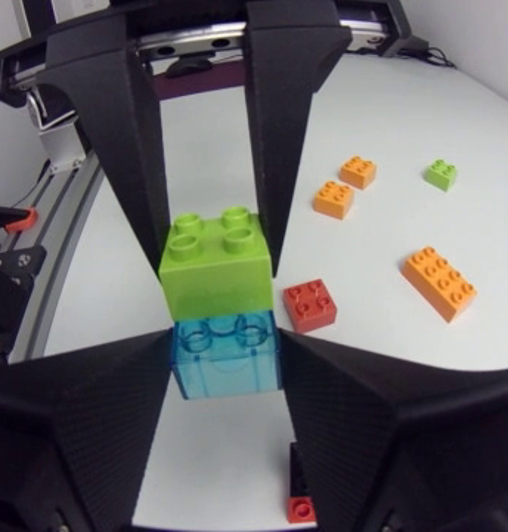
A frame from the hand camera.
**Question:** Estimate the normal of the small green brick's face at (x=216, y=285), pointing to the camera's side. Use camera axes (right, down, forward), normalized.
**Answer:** [0.09, 0.49, -0.87]

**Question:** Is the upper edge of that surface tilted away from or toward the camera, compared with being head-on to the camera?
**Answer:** toward the camera

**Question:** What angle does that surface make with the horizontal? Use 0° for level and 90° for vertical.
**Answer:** 71°

